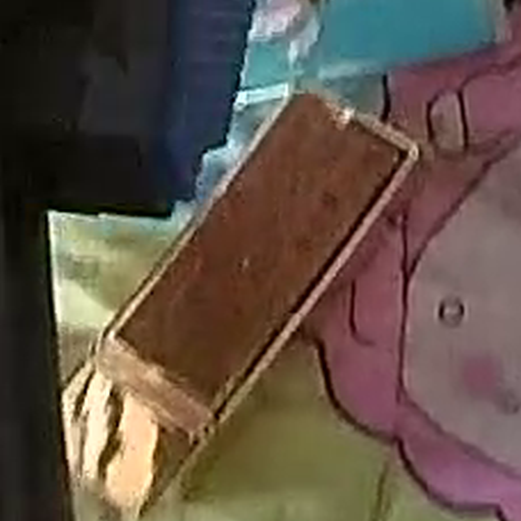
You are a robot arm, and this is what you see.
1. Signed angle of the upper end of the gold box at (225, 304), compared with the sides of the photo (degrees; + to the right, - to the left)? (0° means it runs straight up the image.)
36
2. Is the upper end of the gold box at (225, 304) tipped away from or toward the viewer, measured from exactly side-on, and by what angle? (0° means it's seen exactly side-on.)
toward by 6 deg
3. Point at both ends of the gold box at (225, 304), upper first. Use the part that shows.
(363, 109) and (82, 492)
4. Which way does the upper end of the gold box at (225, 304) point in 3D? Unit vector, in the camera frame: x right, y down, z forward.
(0.55, -0.83, -0.06)
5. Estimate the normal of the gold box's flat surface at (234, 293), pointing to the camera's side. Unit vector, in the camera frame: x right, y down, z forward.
(-0.20, -0.07, -0.98)
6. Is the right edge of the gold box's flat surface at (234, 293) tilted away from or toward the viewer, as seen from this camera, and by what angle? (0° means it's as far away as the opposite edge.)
toward by 12 deg
